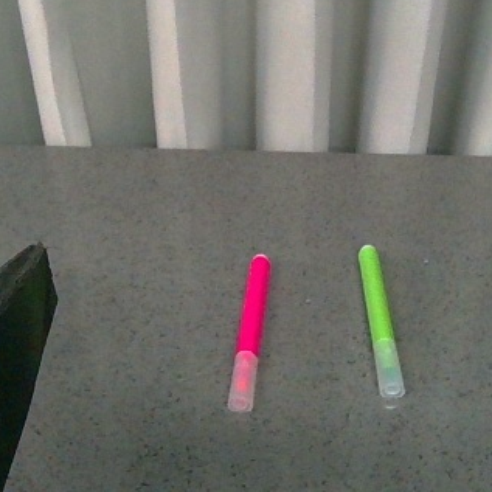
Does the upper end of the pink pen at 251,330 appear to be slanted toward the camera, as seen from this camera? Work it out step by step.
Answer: Ends: upper 263,255; lower 238,411
Axis, lower to upper (right, down, forward): (0.13, -0.65, 0.75)
Result: No.
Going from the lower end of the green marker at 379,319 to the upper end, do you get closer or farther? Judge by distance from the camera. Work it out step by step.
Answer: Ends: upper 367,245; lower 393,398
Axis, lower to upper (right, down, forward): (0.06, -0.64, 0.77)
Result: Farther.
